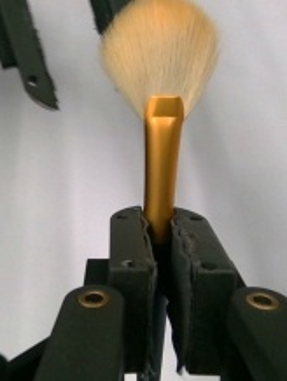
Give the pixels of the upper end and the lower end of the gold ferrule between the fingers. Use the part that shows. (x=163, y=96) and (x=159, y=242)
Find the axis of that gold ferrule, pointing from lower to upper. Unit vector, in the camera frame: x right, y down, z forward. (0.01, -0.94, -0.34)
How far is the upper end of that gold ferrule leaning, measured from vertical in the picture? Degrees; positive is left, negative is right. -2
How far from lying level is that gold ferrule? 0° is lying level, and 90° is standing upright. 54°.
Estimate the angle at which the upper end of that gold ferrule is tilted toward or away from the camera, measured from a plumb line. 35° away from the camera.
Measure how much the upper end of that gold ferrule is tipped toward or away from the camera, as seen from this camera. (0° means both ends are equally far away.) 18° toward the camera.
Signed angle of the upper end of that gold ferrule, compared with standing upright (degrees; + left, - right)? -5
